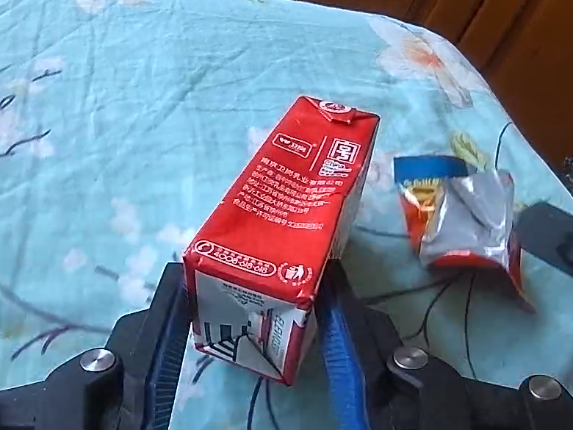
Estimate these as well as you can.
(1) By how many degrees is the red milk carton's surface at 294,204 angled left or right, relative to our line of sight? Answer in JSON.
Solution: {"direction": "right", "degrees": 8}
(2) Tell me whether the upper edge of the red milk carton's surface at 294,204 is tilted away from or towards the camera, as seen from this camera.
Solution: Away.
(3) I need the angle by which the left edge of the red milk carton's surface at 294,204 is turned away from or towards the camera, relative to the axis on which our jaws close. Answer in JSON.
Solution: {"direction": "towards", "degrees": 1}
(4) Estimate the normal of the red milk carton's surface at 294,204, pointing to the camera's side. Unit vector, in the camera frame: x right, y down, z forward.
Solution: [0.09, -0.71, -0.70]
